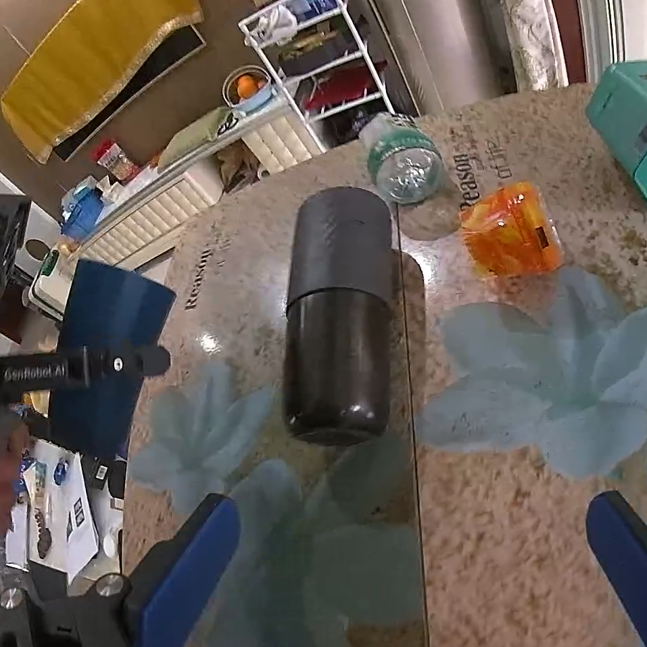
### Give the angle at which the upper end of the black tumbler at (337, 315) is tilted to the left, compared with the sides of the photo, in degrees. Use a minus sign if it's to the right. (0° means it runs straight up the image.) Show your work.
Ends: upper (343, 187); lower (337, 445)
Result: -1

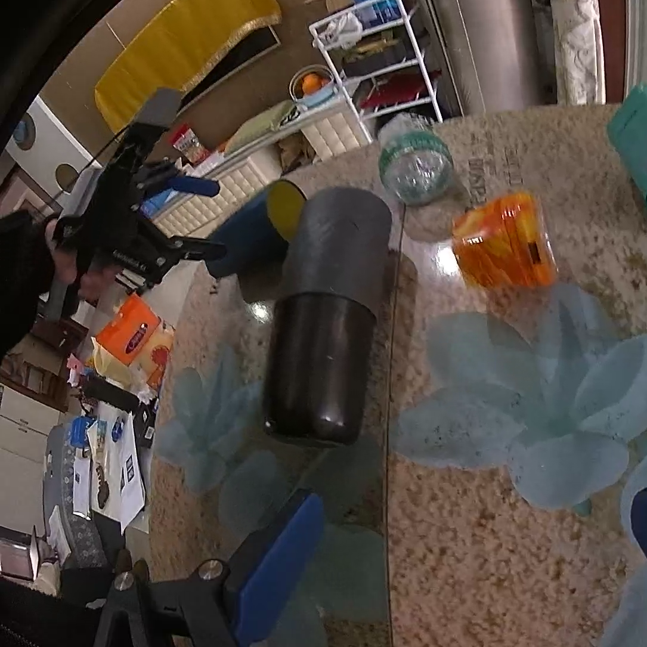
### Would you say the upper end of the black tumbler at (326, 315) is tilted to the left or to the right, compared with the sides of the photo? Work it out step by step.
Ends: upper (355, 188); lower (311, 444)
Result: to the right

